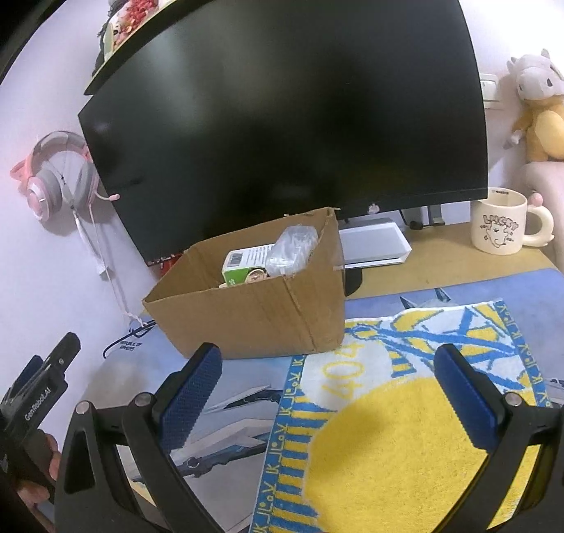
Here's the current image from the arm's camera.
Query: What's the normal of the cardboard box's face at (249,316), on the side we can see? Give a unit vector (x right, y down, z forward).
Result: [-0.24, 0.55, -0.80]
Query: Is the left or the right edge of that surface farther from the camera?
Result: Left
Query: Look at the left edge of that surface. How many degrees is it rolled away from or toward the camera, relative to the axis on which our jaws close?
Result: 5 degrees away
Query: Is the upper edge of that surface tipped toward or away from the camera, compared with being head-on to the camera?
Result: Toward
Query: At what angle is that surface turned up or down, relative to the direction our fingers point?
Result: 20 degrees down
